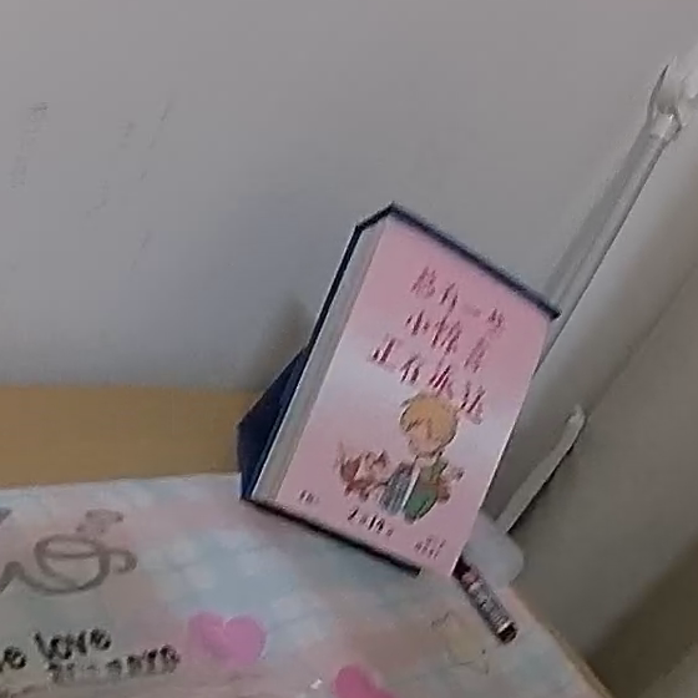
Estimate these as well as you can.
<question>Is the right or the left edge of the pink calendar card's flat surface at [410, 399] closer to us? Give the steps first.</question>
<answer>Normal (right, down, forward): [0.36, -0.04, -0.93]
Result: The left edge</answer>
